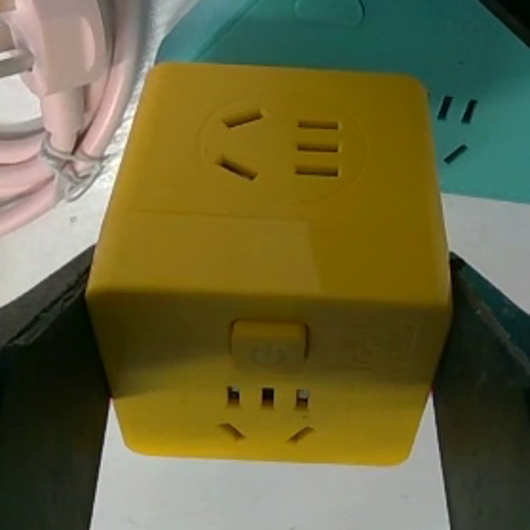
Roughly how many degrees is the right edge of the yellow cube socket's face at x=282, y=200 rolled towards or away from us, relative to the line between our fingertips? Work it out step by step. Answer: Normal (right, down, forward): [0.01, -0.61, -0.79]
Line between the fingertips: [1.00, 0.02, -0.07]
Result: Away from us by 3°
